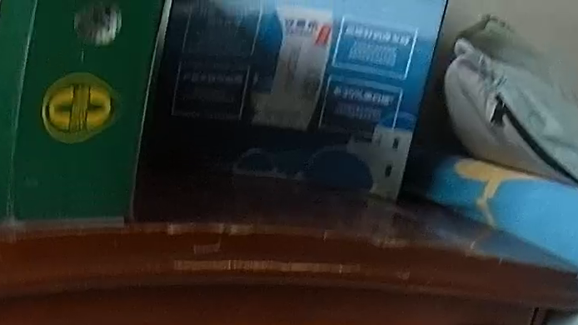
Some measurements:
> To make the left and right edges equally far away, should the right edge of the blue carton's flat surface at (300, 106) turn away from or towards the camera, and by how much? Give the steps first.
Normal (right, down, forward): (-0.11, 0.06, -0.99)
Result: turn it away from the camera by 6 deg
